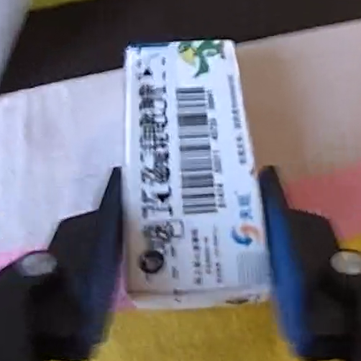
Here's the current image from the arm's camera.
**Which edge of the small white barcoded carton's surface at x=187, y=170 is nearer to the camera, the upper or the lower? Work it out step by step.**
Normal (right, down, forward): (-0.03, -0.40, -0.92)
Result: The lower edge

